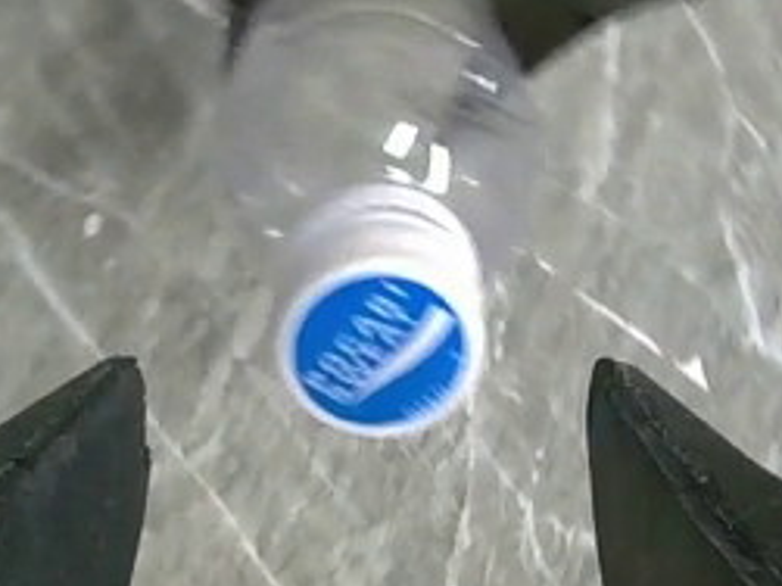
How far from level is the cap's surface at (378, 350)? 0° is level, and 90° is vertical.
29 deg
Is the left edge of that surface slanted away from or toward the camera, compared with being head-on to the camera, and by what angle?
0 deg
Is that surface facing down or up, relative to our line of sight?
down
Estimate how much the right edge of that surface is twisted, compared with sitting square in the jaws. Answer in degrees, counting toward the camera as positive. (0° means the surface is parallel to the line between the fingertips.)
-2
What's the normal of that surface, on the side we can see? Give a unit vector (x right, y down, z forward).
[0.02, 0.45, -0.89]
